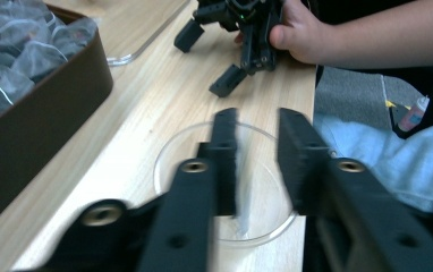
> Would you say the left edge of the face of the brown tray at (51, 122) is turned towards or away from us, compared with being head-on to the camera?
towards
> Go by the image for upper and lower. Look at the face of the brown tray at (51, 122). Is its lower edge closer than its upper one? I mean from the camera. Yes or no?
no
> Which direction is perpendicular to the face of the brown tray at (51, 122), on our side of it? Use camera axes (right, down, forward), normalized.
[0.95, 0.28, -0.13]
